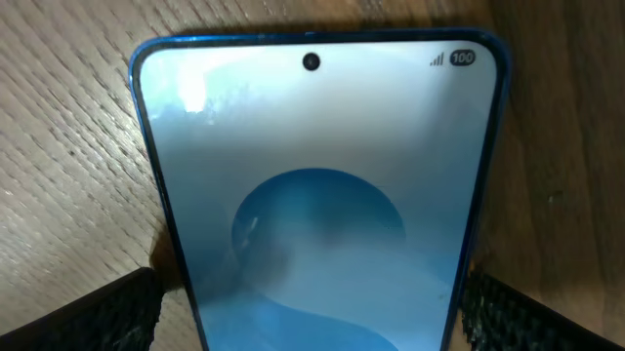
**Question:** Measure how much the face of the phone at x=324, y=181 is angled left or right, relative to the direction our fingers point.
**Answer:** Left by 1°.

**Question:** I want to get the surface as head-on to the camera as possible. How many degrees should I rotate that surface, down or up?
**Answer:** Turn it up by 26°.

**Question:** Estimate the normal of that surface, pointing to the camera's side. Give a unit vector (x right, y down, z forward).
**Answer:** (-0.03, 0.42, -0.91)

